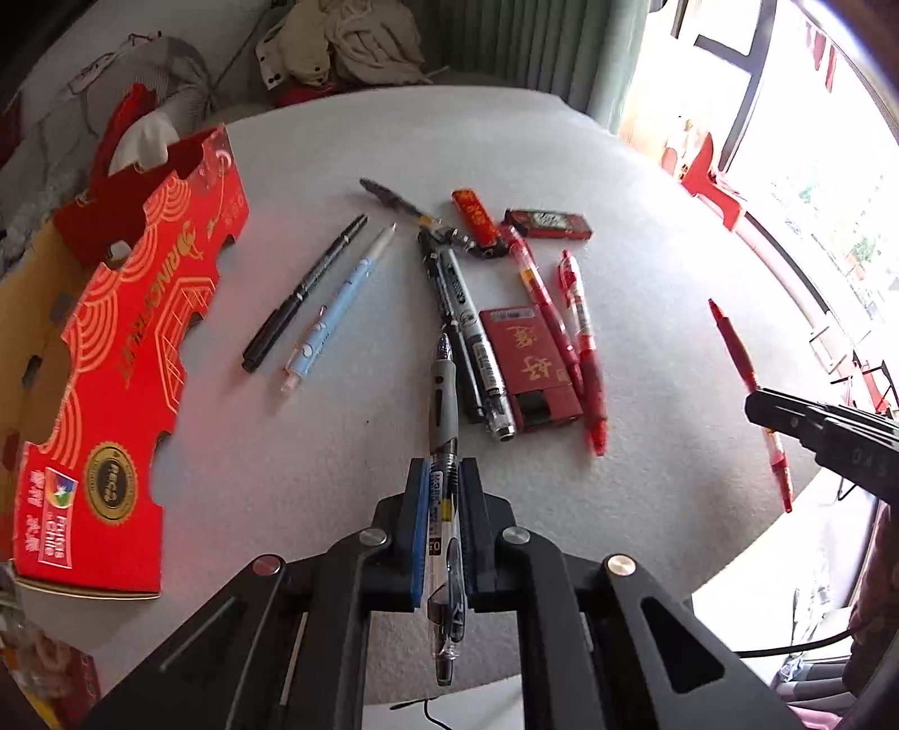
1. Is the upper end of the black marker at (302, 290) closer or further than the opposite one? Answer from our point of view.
Further.
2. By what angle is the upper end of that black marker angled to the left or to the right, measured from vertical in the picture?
Right by 39 degrees.
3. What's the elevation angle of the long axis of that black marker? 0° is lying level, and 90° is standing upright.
1 degree.
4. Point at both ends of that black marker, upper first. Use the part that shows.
(366, 216) and (244, 369)
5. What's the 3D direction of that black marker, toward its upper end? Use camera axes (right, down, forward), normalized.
x=0.33, y=-0.78, z=0.52
